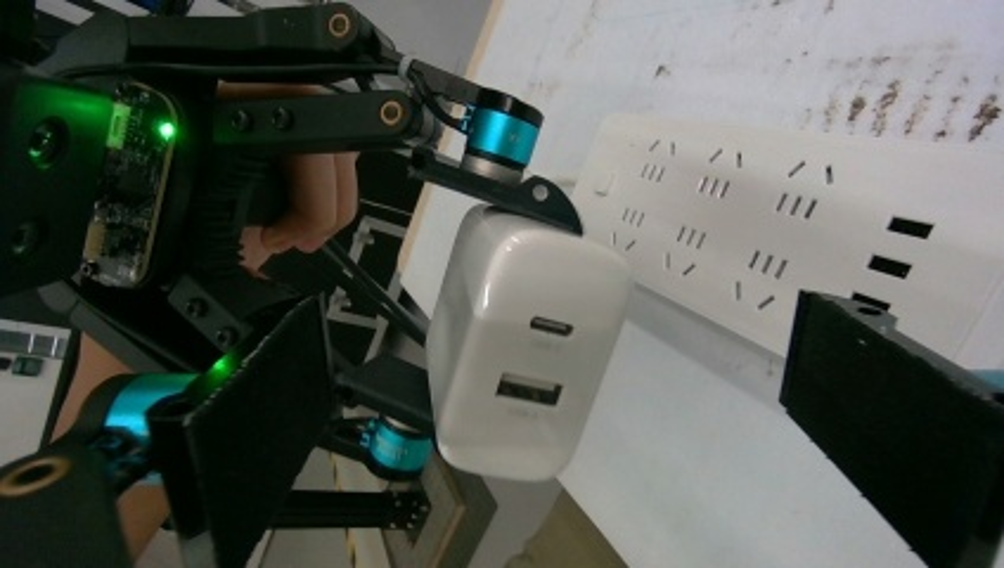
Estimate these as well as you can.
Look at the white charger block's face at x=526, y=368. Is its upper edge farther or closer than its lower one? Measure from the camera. Closer
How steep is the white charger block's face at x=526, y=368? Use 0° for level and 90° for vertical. 68°
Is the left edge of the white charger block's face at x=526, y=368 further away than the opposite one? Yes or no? No
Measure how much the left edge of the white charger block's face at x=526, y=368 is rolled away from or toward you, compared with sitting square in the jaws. 5° toward
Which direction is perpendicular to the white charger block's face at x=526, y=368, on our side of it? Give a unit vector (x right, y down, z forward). x=0.09, y=0.24, z=-0.97
